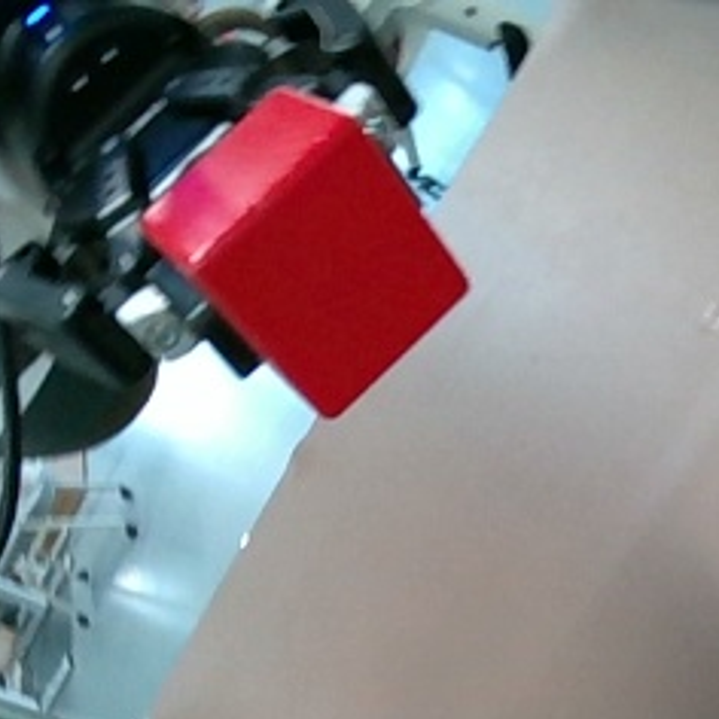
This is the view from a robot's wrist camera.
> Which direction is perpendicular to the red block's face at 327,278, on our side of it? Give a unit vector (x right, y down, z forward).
x=0.24, y=0.23, z=-0.94
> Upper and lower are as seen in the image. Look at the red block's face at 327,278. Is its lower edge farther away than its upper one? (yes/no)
Yes.
